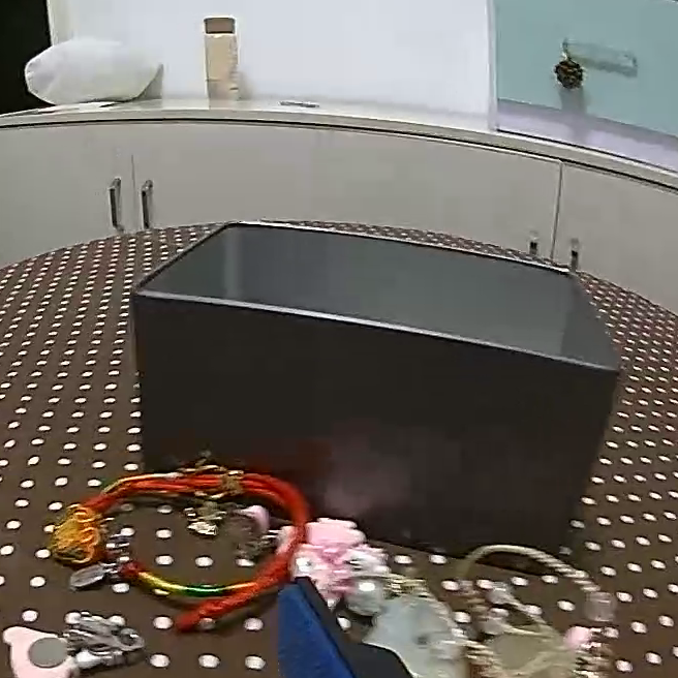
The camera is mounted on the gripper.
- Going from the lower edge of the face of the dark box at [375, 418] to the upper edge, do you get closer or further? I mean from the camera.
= closer
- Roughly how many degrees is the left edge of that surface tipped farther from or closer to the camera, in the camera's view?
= farther by 8 deg
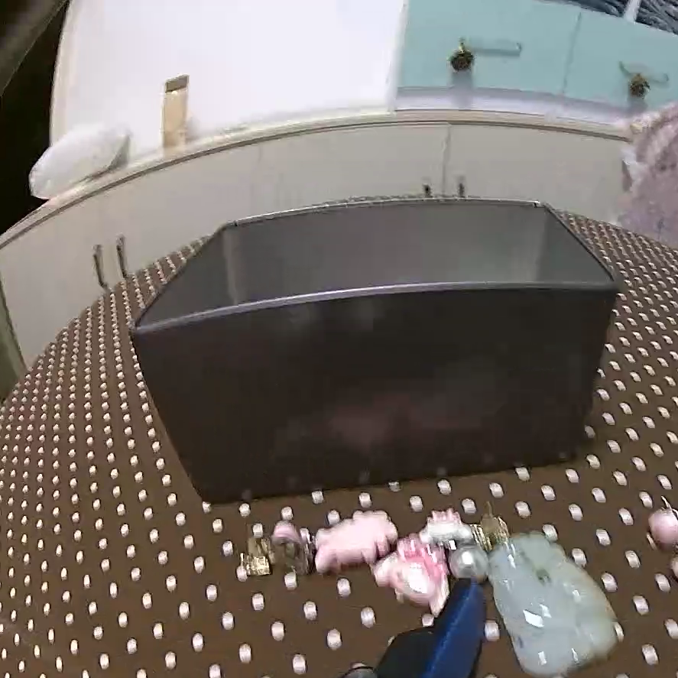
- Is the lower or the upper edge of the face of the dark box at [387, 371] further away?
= lower
